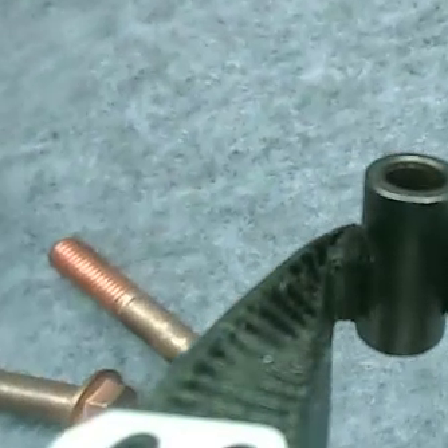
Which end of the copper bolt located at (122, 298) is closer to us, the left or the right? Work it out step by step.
Ends: right (186, 350); left (56, 243)
Axis, left to right (right, down, forward): (0.72, 0.57, -0.40)
Result: Right.

